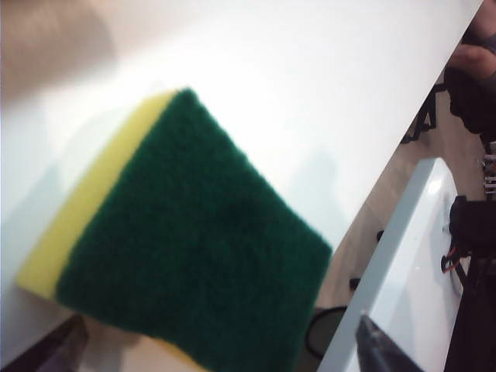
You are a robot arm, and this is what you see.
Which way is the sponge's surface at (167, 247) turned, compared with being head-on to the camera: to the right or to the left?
right
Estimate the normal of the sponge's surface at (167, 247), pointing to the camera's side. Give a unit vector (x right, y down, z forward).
(0.74, -0.01, -0.67)
